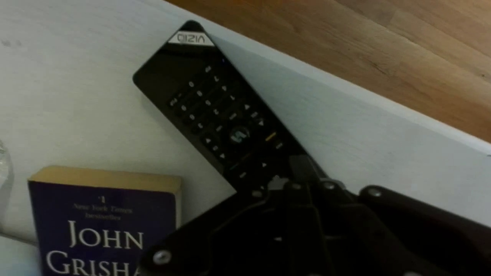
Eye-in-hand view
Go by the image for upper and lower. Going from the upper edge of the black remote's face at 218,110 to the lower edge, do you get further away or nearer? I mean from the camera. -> Further away
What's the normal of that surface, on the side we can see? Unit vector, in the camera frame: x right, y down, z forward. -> x=-0.02, y=0.27, z=-0.96
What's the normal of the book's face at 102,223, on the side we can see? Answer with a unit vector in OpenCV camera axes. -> x=-0.03, y=0.26, z=-0.96
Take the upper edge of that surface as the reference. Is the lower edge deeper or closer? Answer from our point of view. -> Deeper
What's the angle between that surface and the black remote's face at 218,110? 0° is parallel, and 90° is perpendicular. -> 0 deg
